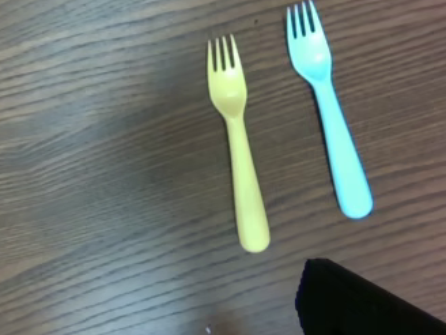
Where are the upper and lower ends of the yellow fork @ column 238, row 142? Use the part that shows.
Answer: column 218, row 38 and column 258, row 252
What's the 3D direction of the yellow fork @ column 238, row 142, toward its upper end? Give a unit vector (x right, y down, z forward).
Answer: x=-0.16, y=-0.95, z=-0.26
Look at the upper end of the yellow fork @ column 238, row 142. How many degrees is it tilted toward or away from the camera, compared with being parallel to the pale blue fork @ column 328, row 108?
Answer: 2 degrees away from the camera
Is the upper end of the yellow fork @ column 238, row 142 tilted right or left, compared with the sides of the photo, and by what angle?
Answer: 10 degrees left
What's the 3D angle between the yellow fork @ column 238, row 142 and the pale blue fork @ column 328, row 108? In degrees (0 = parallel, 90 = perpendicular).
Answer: 8 degrees
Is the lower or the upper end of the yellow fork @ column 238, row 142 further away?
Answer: The lower end
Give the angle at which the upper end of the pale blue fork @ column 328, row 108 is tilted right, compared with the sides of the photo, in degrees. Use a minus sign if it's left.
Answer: -18
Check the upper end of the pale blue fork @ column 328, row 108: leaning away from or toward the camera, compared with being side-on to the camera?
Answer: Toward the camera
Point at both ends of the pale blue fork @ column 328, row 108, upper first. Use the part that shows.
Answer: column 295, row 4 and column 363, row 218
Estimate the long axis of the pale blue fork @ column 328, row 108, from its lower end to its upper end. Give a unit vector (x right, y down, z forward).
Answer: x=-0.29, y=-0.91, z=-0.28
